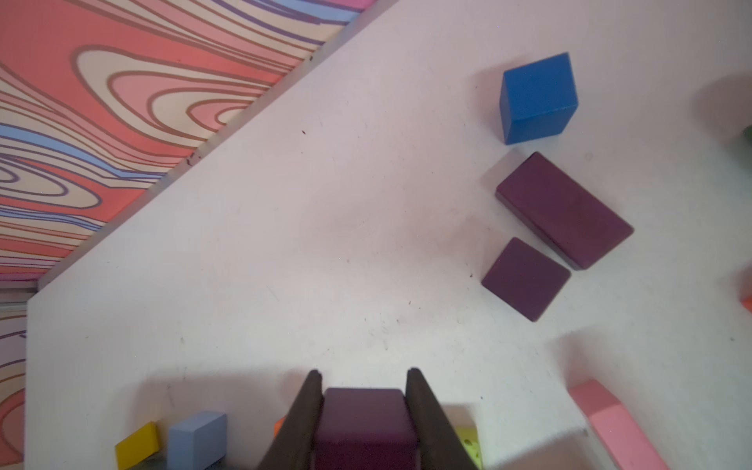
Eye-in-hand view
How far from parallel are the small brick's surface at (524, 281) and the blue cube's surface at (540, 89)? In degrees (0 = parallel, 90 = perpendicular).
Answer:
3°
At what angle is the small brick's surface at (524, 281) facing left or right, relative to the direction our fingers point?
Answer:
24° left
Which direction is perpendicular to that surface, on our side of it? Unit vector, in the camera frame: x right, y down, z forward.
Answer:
x=-0.31, y=-0.09, z=-0.95
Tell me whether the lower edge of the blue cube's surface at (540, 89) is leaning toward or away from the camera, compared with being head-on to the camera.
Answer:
toward the camera
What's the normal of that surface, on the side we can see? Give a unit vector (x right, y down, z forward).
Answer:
x=-0.34, y=-0.12, z=-0.93
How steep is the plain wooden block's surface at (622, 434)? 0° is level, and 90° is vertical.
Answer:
3°
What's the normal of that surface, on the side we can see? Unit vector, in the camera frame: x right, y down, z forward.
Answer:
x=-0.31, y=-0.12, z=-0.94
